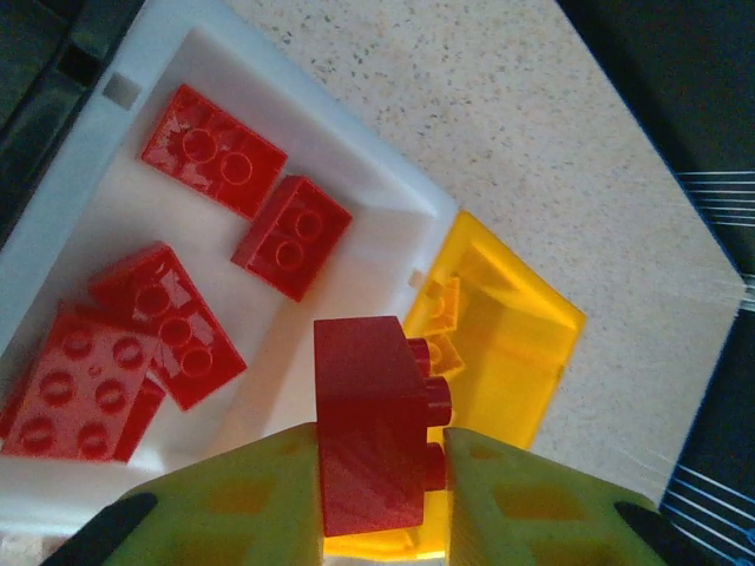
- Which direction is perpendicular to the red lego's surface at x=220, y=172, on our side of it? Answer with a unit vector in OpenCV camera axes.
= (0.43, 0.31, -0.85)
